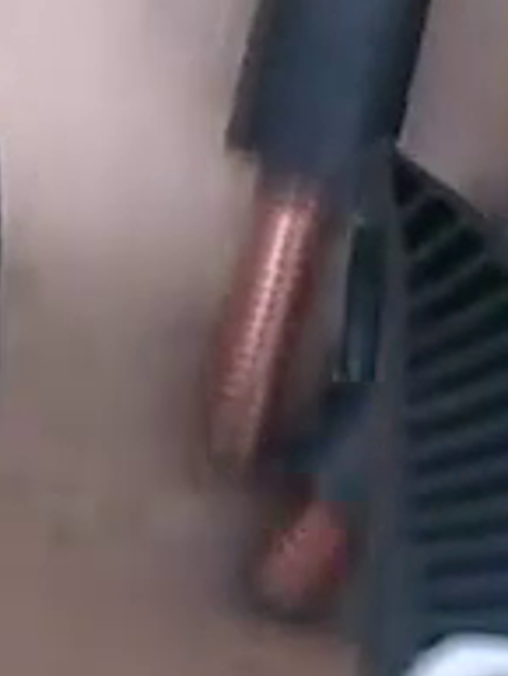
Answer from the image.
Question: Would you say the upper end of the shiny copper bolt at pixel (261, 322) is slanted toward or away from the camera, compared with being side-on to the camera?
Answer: Toward the camera.

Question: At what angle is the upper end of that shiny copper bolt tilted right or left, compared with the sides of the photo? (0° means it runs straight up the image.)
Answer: 14° right.

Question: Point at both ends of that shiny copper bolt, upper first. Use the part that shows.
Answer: (295, 181) and (225, 469)

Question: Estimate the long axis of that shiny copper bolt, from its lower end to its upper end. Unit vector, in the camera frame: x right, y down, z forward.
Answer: x=0.24, y=-0.92, z=-0.30

